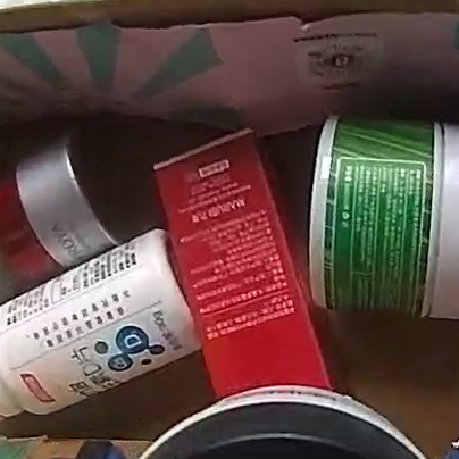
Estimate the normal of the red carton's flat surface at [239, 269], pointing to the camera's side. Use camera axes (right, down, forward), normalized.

[-0.29, -0.17, -0.94]

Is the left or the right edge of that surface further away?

left

